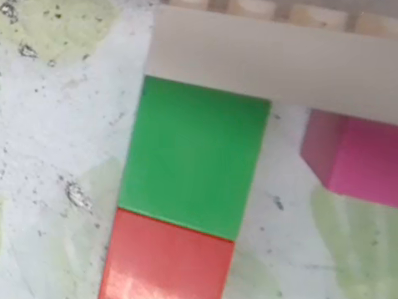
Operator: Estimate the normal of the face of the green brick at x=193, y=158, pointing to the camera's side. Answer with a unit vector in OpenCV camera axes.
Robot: [0.04, 0.27, -0.96]
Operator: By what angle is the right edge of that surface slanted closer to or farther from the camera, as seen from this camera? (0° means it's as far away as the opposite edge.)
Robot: farther from the camera by 2°
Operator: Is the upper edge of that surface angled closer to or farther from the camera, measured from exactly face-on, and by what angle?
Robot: closer to the camera by 17°
